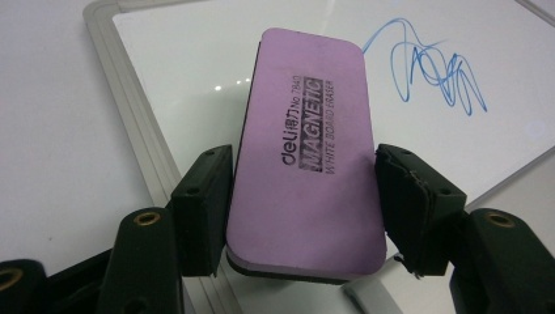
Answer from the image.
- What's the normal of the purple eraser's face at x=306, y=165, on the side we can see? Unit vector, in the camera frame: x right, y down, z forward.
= x=0.15, y=-0.47, z=-0.87
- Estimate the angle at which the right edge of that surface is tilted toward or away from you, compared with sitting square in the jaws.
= Away from me by 9 degrees
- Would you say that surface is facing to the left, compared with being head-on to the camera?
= No
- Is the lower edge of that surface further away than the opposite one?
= No
